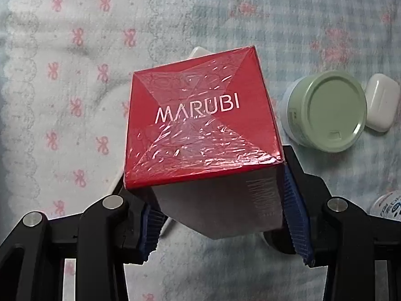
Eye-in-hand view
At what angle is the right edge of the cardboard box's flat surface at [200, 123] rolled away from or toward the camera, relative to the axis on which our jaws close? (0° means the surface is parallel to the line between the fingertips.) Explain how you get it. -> Normal (right, down, forward): [-0.24, -0.42, -0.87]
Line between the fingertips: [1.00, 0.01, -0.08]
Result: 10° toward
